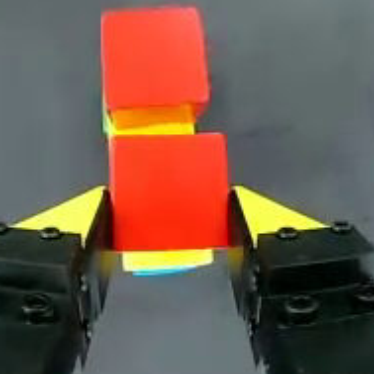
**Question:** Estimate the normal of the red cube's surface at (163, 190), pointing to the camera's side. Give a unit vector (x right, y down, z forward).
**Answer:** (0.05, -0.24, -0.97)

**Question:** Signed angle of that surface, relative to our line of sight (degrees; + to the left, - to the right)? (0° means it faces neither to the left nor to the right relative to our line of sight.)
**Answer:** 0

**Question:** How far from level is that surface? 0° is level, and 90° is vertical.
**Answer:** 11°

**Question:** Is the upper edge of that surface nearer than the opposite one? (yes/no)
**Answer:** no

